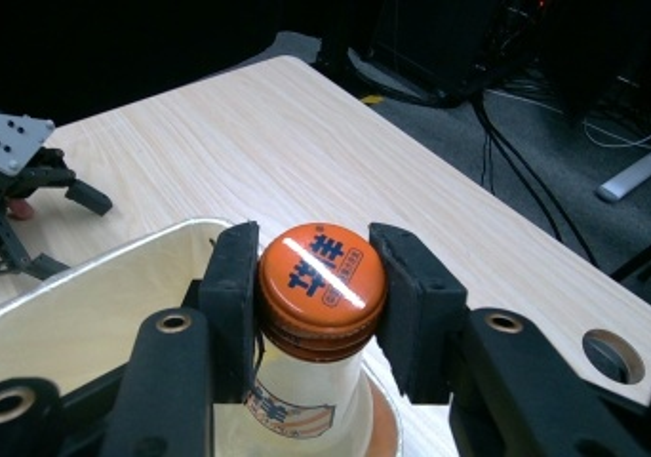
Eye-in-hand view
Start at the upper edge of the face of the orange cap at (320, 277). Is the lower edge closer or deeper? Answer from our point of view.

Closer.

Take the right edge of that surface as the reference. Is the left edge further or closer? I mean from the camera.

Closer.

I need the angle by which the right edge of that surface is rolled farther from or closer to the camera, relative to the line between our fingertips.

3 deg farther from the camera.

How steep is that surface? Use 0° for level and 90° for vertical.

2 deg.

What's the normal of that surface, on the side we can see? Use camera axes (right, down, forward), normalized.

[0.14, -0.66, -0.74]

